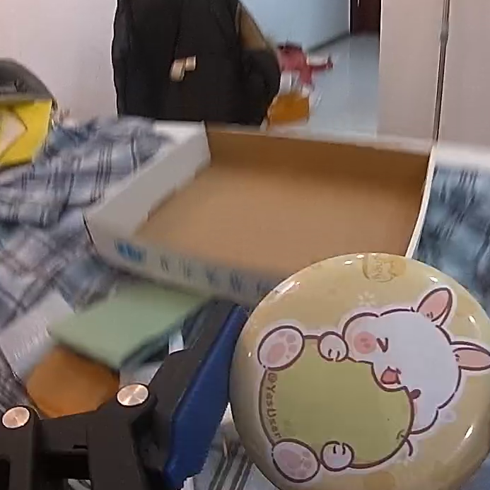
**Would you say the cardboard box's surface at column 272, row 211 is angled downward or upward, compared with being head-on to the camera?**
upward

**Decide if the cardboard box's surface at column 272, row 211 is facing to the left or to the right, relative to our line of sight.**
to the left

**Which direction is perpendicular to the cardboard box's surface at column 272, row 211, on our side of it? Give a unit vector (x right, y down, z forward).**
(-0.15, -0.77, -0.62)

